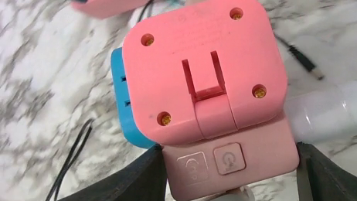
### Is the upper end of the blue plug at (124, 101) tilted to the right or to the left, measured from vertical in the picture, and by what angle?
12 degrees to the left.

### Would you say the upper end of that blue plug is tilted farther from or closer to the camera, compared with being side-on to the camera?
Farther from the camera.

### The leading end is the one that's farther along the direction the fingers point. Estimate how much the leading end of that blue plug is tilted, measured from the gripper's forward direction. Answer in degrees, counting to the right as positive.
-18

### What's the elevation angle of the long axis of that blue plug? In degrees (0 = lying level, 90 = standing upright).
2 degrees.

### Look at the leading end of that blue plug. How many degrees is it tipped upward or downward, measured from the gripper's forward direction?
28 degrees upward.

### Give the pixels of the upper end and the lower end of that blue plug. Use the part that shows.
(112, 49) and (134, 151)

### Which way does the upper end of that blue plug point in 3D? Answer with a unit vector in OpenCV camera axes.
x=-0.23, y=-0.93, z=0.30

